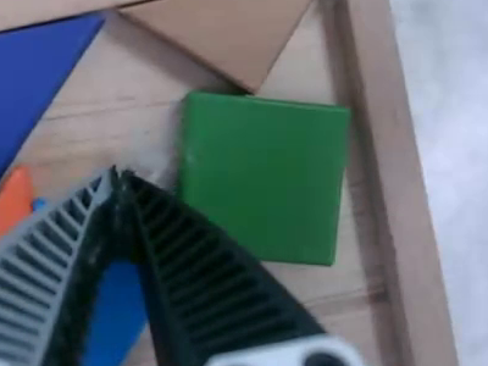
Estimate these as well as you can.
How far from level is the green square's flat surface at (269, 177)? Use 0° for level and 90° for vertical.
0 degrees
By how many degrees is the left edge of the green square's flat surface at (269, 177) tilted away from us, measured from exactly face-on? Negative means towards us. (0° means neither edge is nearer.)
-15
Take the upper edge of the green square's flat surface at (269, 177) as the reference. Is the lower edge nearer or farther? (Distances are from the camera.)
Farther
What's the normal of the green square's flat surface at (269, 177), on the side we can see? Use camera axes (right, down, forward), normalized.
(0.21, 0.23, -0.95)
